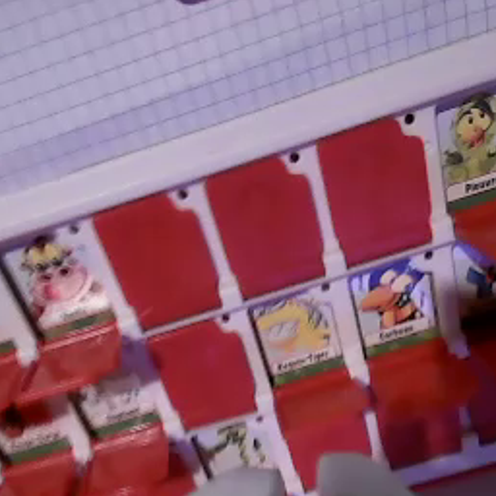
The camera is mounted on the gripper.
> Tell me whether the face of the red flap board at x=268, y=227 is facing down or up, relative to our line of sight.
Down.
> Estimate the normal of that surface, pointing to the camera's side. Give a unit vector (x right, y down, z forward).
x=0.12, y=0.31, z=-0.94
